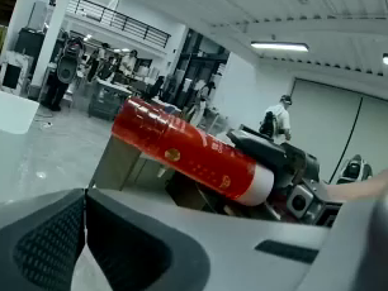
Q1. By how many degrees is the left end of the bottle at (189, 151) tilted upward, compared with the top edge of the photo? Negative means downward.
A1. 30

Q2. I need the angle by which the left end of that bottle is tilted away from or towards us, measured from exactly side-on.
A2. towards us by 23°

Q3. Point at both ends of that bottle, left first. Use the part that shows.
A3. (119, 110) and (268, 197)

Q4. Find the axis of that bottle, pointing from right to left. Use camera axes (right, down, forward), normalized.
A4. x=-0.81, y=-0.48, z=-0.33

